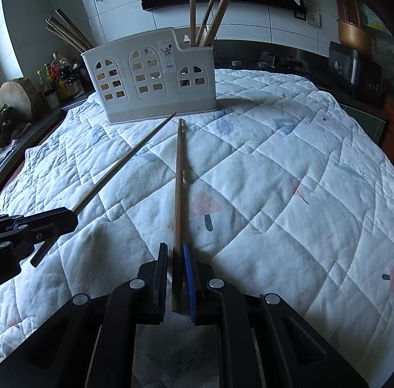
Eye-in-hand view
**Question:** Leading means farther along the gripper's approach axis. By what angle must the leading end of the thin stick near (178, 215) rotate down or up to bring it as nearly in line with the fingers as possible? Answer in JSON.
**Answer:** {"turn": "down", "degrees": 37}

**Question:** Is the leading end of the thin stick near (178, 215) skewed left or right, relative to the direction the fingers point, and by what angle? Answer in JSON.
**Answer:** {"direction": "right", "degrees": 3}

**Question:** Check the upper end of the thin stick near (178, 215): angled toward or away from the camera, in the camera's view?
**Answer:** away

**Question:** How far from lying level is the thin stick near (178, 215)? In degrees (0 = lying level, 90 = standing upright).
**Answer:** 1°

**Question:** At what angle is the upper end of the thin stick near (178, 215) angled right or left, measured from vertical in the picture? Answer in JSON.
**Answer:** {"direction": "right", "degrees": 1}

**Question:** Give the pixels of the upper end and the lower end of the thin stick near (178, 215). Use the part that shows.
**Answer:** (180, 118) and (175, 312)

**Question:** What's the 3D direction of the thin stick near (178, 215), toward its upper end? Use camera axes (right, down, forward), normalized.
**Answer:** x=-0.05, y=-0.75, z=0.66

